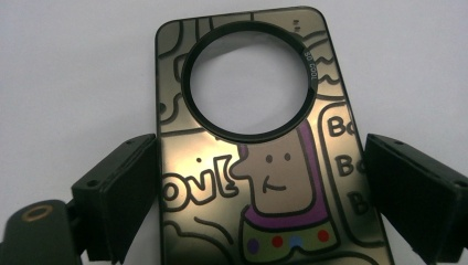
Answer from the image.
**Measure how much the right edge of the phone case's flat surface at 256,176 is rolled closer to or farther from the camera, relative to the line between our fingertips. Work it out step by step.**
Normal (right, down, forward): x=-0.03, y=-0.28, z=-0.96
Line between the fingertips: x=1.00, y=0.01, z=0.00
Result: Closer to the camera by 2 degrees

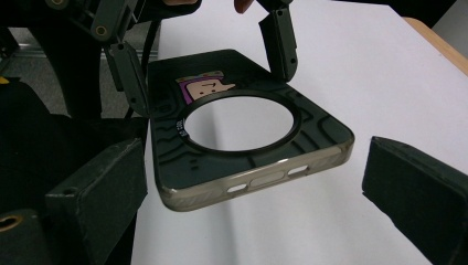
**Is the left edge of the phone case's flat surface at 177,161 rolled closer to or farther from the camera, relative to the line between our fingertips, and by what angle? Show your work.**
Normal (right, down, forward): x=-0.07, y=-0.81, z=-0.58
Line between the fingertips: x=1.00, y=0.01, z=0.01
Result: Farther from the camera by 5 degrees

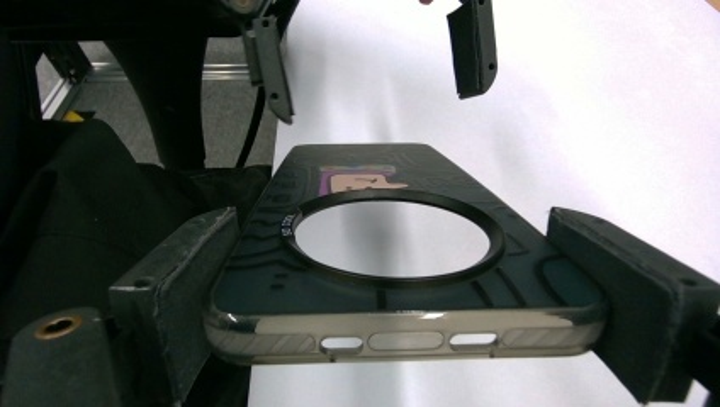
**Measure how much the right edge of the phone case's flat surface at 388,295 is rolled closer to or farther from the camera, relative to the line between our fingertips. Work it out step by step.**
Normal (right, down, forward): x=0.01, y=-0.92, z=-0.38
Line between the fingertips: x=1.00, y=0.01, z=0.01
Result: 0 degrees

